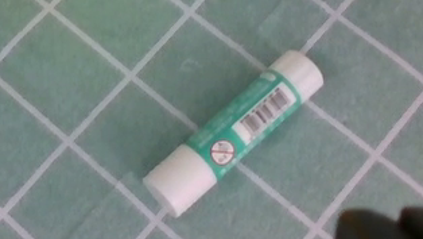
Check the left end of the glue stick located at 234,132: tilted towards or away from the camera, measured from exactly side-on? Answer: towards the camera
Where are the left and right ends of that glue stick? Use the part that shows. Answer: 158,201 and 312,62
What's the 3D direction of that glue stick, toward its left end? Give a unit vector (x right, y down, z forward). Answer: x=-0.70, y=0.64, z=-0.30
